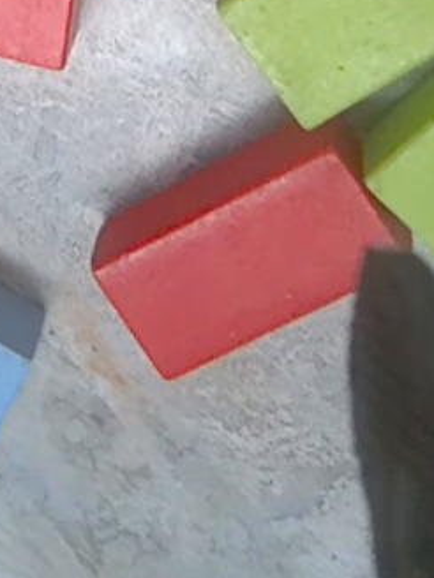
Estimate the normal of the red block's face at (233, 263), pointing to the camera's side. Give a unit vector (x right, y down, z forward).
[-0.09, 0.66, -0.74]
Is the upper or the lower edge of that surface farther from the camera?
The lower edge
